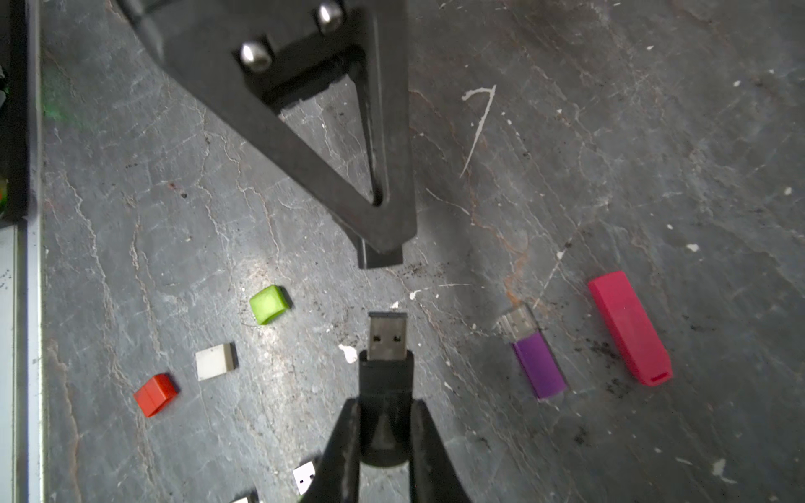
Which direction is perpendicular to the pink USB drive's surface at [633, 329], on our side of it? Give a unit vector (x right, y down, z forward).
[-0.03, -0.21, -0.98]
